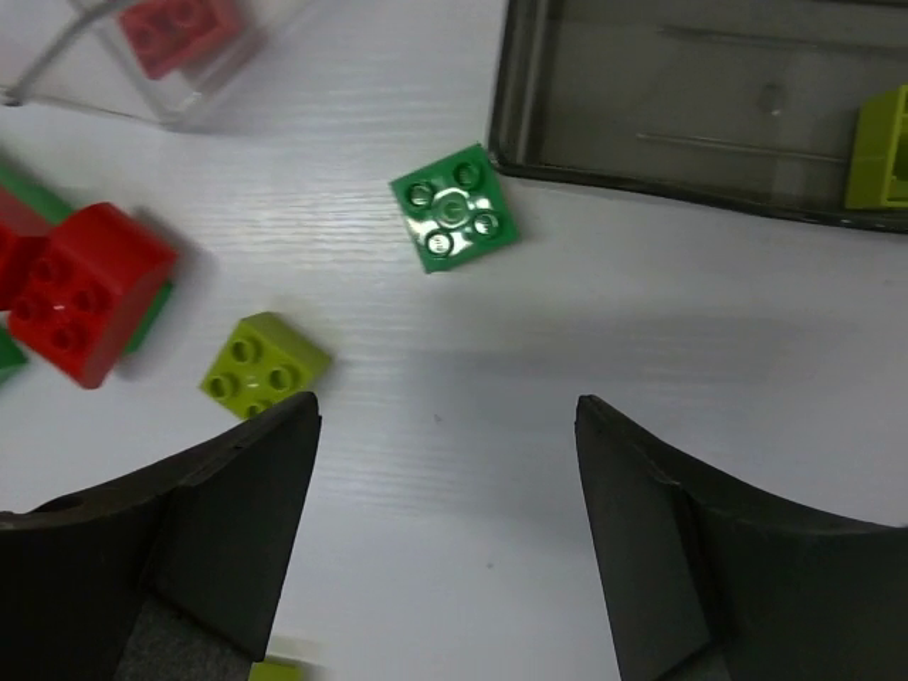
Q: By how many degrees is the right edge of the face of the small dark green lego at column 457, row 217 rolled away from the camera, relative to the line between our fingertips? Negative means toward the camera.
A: -8
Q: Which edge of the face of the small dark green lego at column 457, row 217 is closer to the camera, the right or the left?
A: the right edge
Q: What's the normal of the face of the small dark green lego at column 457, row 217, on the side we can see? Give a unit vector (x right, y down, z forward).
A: (-0.18, 0.26, -0.95)
